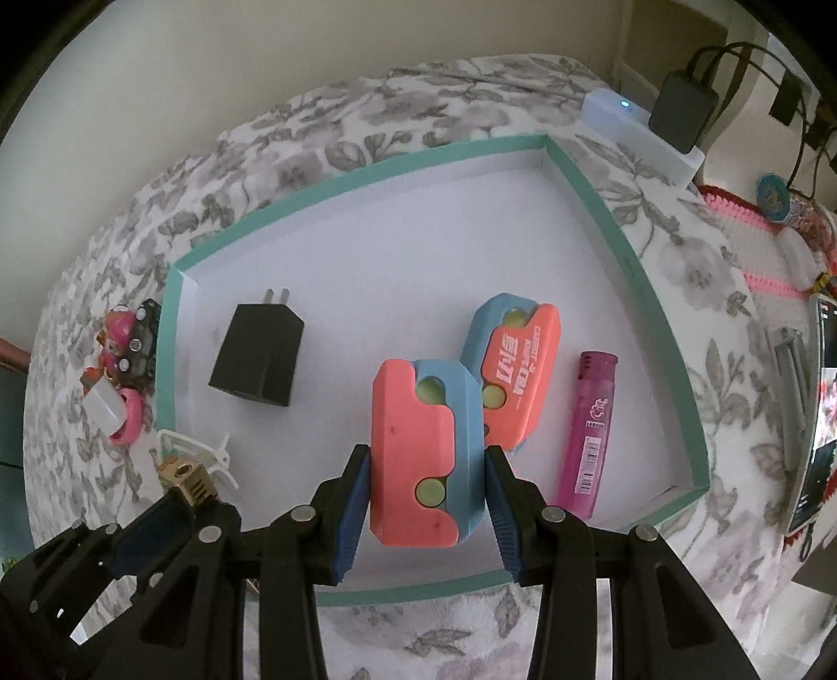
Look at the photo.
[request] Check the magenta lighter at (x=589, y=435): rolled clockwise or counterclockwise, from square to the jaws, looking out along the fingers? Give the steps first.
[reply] Ends: upper (x=599, y=351); lower (x=571, y=518)
Axis, lower to upper (right, down, forward): x=0.22, y=-0.93, z=0.28
Fingers: x=0.02, y=-0.17, z=0.99
Result: Clockwise
